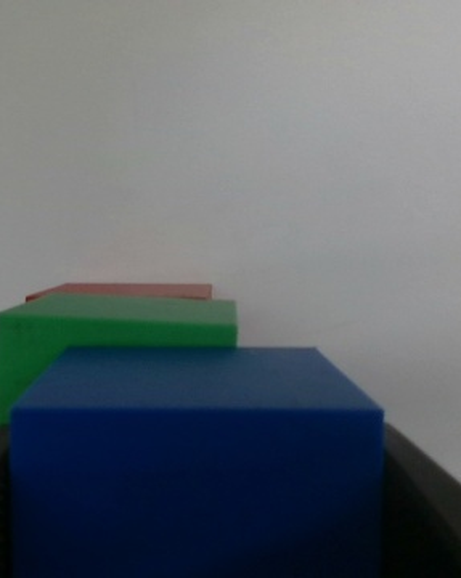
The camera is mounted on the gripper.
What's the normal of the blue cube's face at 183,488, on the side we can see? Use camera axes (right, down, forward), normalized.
[0.14, 0.10, -0.99]
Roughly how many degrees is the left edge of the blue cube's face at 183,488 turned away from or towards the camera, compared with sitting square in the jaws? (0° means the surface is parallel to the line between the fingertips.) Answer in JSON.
{"direction": "towards", "degrees": 3}
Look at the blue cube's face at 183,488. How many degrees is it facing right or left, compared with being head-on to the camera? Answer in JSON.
{"direction": "right", "degrees": 5}
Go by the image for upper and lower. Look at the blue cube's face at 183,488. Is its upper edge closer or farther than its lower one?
closer
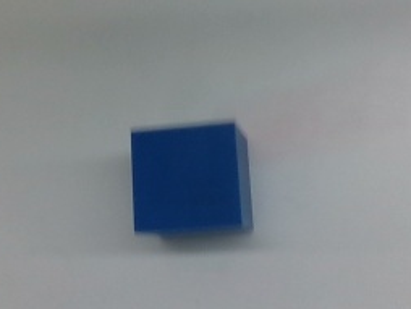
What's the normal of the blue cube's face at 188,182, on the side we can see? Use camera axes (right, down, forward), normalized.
[-0.20, -0.10, -0.98]
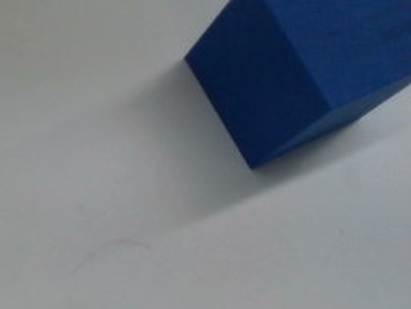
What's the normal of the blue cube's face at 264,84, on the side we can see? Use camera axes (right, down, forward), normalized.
[-0.70, 0.34, -0.63]
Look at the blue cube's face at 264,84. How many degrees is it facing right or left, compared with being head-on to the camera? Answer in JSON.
{"direction": "left", "degrees": 43}
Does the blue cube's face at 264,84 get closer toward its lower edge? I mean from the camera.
nope
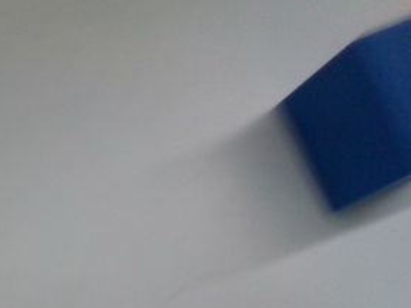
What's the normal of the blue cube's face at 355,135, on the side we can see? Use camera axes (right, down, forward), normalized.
[-0.71, 0.18, -0.68]
